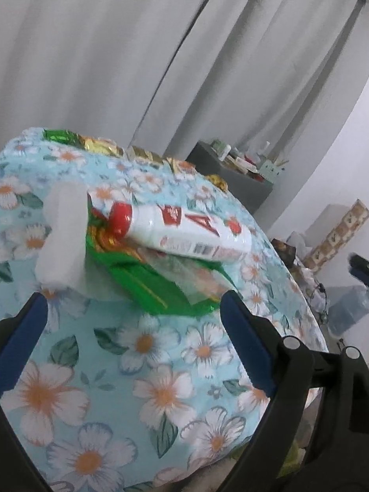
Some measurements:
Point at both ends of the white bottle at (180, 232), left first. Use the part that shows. (109, 216) and (251, 248)
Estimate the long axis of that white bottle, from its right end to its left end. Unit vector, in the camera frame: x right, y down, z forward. x=-0.88, y=-0.17, z=-0.44
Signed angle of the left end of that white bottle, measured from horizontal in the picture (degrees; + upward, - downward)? 12
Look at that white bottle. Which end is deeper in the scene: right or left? Right
